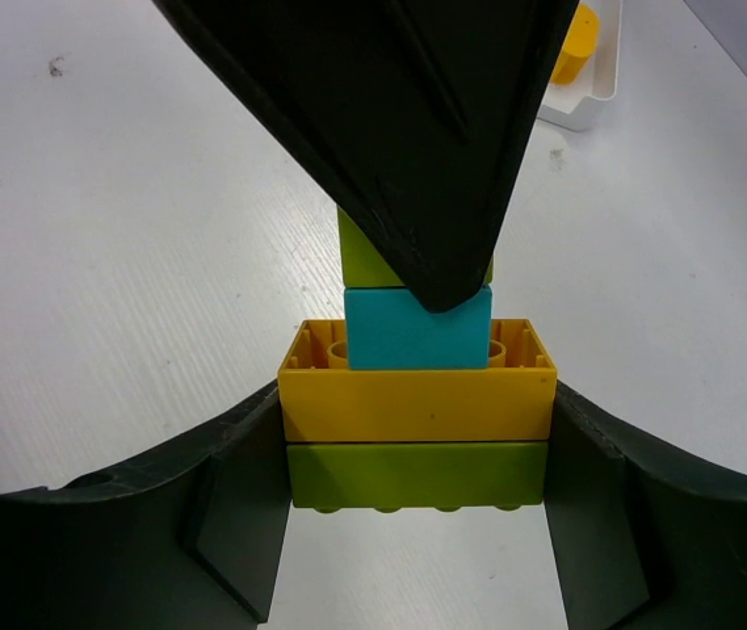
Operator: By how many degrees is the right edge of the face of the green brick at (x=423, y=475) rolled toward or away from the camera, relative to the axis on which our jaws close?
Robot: 2 degrees away
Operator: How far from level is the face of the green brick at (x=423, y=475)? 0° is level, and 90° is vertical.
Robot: 45 degrees
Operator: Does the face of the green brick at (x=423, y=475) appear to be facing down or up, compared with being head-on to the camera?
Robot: down
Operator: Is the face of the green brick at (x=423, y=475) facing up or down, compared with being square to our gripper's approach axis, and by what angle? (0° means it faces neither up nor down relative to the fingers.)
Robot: 26 degrees up
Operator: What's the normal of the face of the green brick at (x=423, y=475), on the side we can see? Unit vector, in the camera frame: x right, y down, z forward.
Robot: x=-0.05, y=0.40, z=-0.91
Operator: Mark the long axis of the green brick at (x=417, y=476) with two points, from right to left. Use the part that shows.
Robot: (x=549, y=473) and (x=286, y=479)
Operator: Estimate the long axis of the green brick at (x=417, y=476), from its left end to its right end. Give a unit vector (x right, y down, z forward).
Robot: x=1.00, y=-0.02, z=-0.06
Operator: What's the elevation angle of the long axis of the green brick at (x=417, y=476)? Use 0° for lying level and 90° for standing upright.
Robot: 13 degrees
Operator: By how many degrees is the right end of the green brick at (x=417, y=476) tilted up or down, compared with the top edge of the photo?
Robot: 1 degree up
